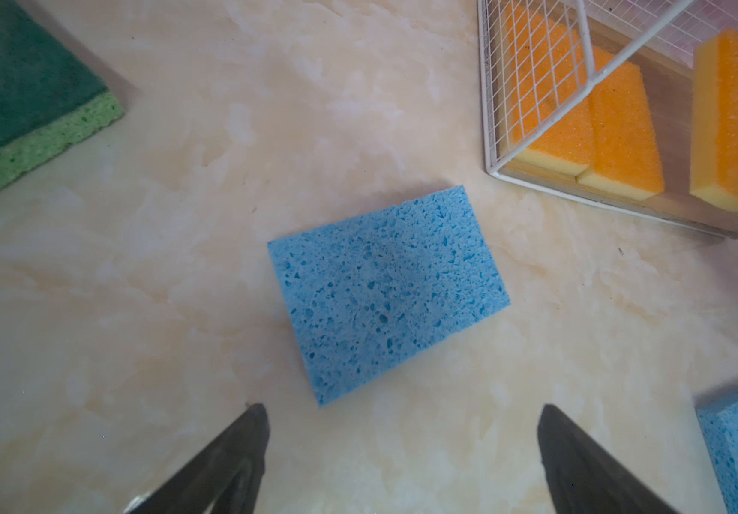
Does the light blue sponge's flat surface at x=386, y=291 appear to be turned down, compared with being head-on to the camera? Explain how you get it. Normal (right, down, forward): x=0.22, y=-0.24, z=-0.94
Result: Nope
